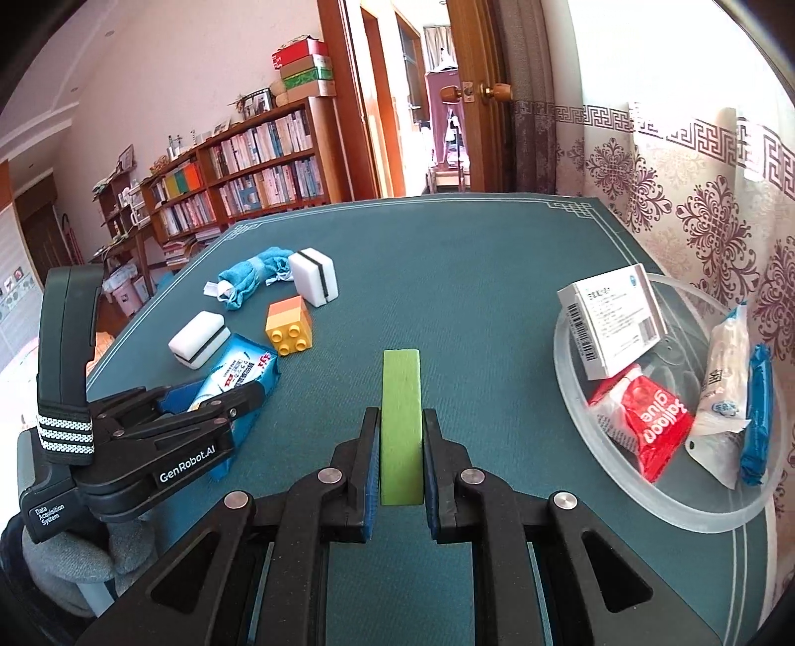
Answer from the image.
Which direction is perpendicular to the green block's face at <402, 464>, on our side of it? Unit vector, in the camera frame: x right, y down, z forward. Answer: [-0.04, -0.40, -0.92]
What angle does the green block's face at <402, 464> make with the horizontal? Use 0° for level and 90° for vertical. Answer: 27 degrees
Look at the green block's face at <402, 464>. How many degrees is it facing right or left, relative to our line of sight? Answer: left by 1 degree
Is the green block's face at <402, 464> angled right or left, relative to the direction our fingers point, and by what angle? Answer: left by 3 degrees
